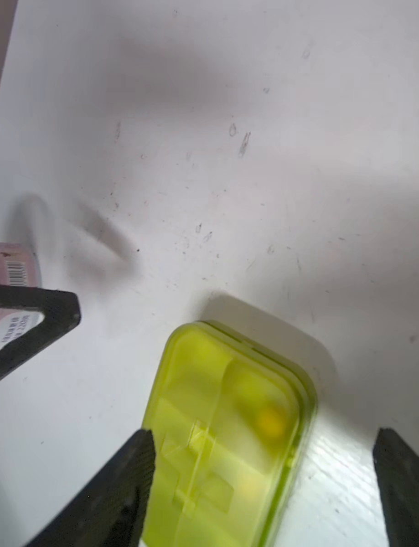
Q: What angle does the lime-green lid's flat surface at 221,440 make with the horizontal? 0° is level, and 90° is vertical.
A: 4 degrees
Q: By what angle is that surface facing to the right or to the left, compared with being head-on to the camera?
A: 36 degrees to the left
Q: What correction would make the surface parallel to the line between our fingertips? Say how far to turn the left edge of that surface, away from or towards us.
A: turn it 27 degrees towards us
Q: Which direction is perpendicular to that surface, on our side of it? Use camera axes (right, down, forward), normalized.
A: [-0.60, -0.10, -0.79]
